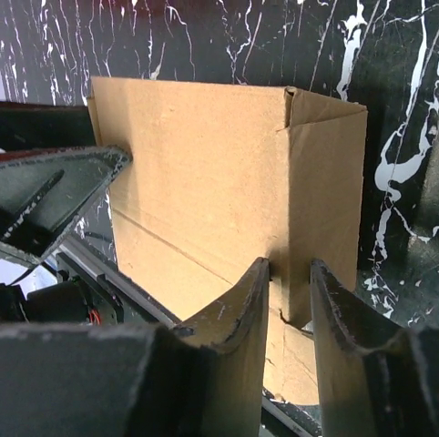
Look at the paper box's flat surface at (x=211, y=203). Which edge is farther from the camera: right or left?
left
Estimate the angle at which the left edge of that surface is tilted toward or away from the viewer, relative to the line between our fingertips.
43 deg away
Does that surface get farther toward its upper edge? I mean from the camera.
no
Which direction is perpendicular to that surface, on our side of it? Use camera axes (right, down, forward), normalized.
[-0.81, 0.25, -0.54]
